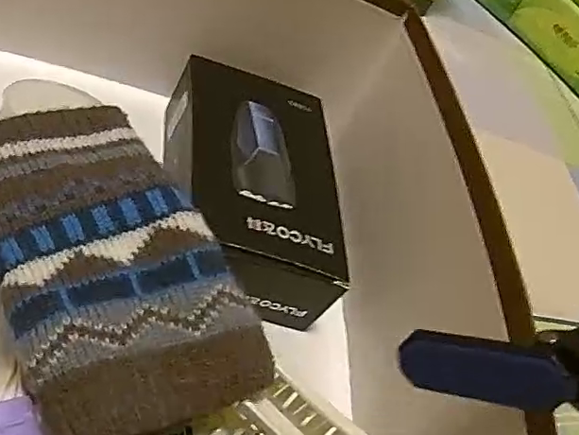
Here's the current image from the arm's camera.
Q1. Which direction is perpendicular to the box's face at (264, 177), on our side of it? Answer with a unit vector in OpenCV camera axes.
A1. (0.47, -0.60, -0.65)

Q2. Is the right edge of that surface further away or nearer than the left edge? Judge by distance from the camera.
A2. further away

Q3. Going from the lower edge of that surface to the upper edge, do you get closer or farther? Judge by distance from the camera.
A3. farther

